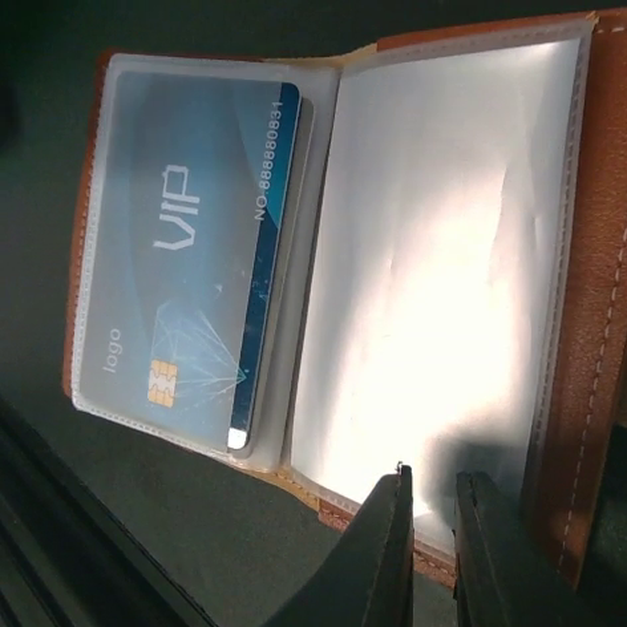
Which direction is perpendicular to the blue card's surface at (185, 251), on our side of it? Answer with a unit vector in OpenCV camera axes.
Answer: [-0.54, 0.01, -0.84]
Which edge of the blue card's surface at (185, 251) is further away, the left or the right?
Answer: The left edge.
